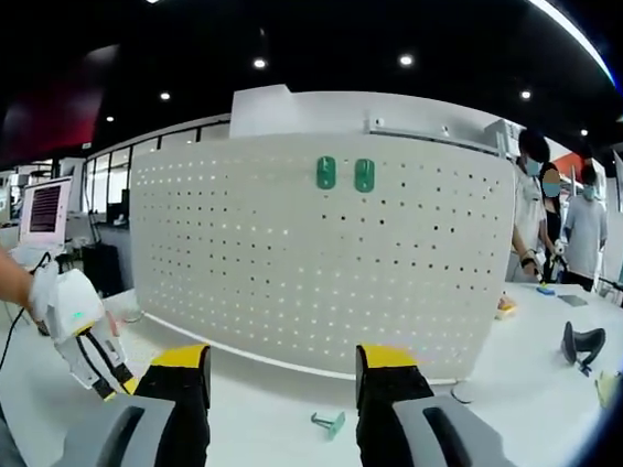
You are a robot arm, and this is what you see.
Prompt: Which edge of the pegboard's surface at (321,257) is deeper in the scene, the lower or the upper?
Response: Lower.

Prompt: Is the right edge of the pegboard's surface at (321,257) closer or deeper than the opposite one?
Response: Closer.

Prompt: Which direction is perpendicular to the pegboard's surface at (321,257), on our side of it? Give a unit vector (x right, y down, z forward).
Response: (-0.20, 0.10, -0.97)

